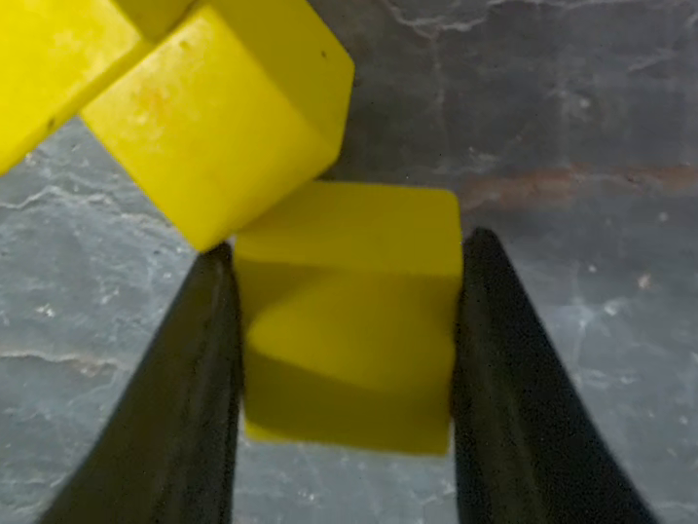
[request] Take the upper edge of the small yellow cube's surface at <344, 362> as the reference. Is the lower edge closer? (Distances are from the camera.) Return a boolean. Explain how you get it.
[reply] Normal (right, down, forward): [-0.08, 0.62, -0.78]
Result: False
